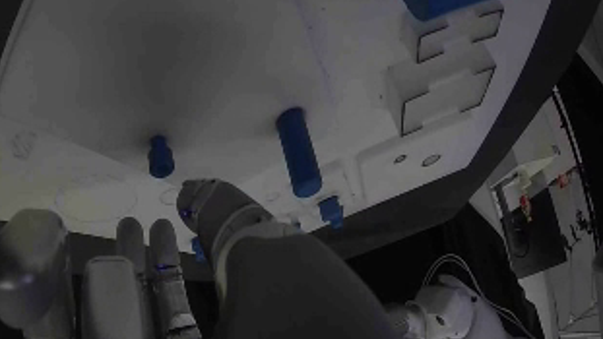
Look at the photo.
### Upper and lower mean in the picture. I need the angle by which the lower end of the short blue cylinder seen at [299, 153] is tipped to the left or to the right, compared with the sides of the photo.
To the right by 16 deg.

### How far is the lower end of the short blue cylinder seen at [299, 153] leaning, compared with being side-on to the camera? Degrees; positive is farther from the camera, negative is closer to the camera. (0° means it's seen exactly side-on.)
-24

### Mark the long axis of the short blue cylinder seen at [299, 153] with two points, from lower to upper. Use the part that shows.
[311, 195] and [287, 110]

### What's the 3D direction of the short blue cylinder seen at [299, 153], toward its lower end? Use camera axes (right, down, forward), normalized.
(0.29, 0.89, -0.35)

